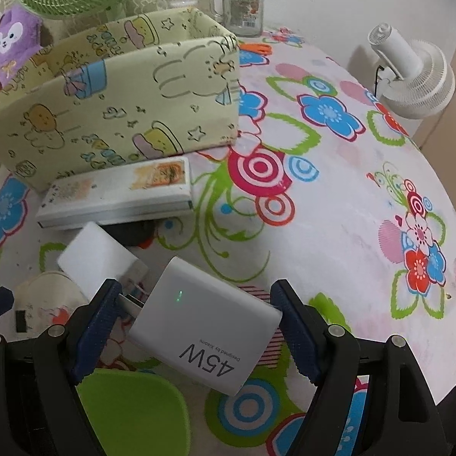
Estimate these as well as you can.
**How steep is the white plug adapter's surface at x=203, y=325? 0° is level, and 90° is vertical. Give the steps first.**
Normal (right, down, forward): (0.05, -0.36, -0.93)
Up: (0.03, -0.43, -0.90)
Result: 5 degrees

